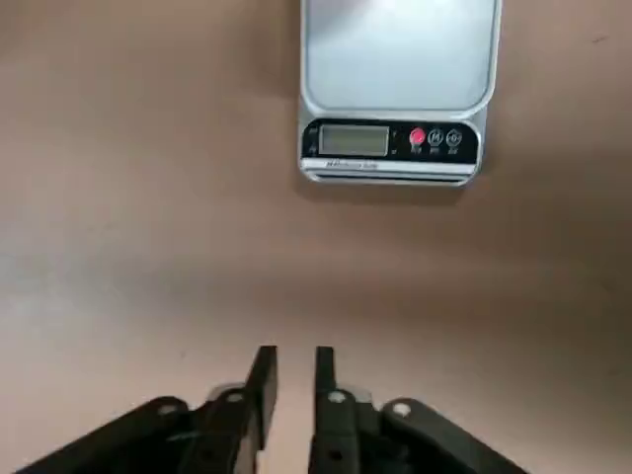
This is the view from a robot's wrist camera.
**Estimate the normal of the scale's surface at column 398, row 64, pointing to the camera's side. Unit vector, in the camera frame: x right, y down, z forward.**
(-0.06, 0.17, -0.98)

